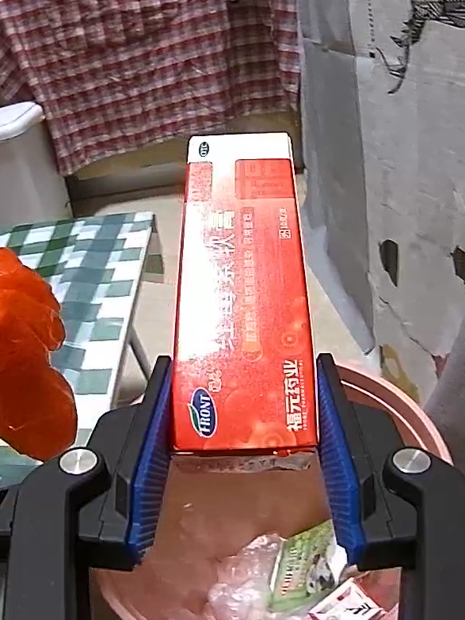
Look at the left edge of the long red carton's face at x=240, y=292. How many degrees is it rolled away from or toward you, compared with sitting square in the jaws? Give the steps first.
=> Normal (right, down, forward): [-0.07, -0.49, -0.87]
Line between the fingertips: [1.00, 0.00, -0.02]
Result: away by 3°
